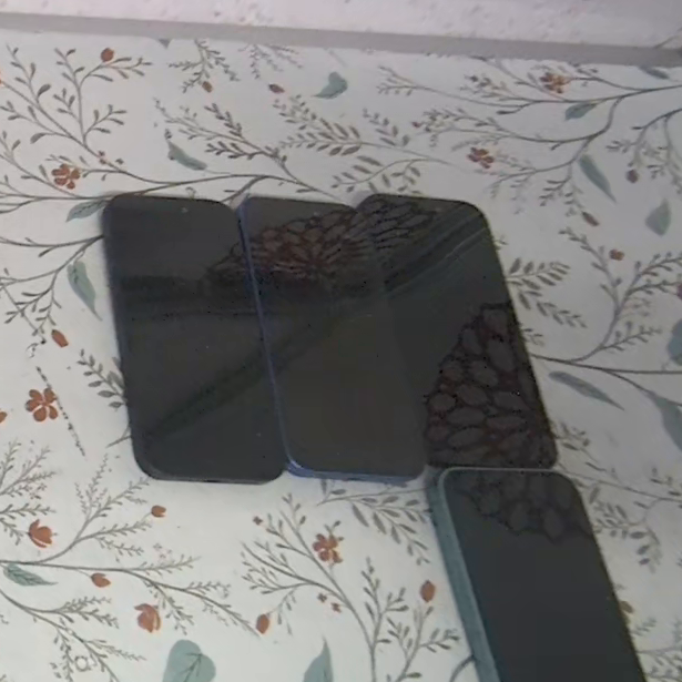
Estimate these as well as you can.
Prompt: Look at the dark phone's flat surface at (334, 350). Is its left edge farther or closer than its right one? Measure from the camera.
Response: Closer

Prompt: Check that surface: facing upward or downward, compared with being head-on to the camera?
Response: Upward

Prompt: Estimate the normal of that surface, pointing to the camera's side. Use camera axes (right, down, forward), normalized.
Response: (0.57, -0.45, -0.69)

